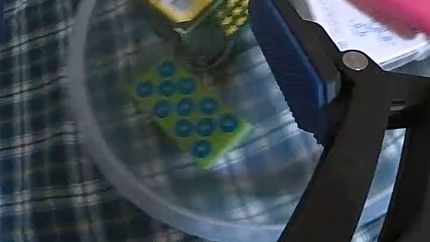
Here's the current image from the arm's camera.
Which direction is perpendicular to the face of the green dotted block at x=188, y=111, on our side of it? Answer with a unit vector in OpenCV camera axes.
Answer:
x=-0.17, y=-0.25, z=-0.95
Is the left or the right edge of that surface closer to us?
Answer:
Right
